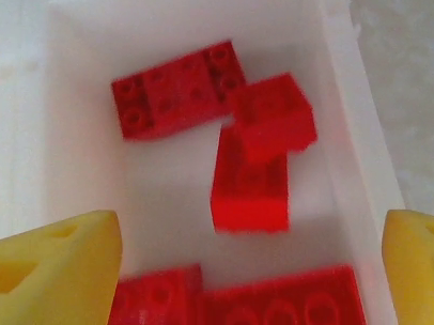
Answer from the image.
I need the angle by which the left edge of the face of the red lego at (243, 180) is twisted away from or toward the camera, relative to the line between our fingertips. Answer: away by 6 deg
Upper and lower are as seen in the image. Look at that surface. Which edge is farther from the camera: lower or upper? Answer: upper
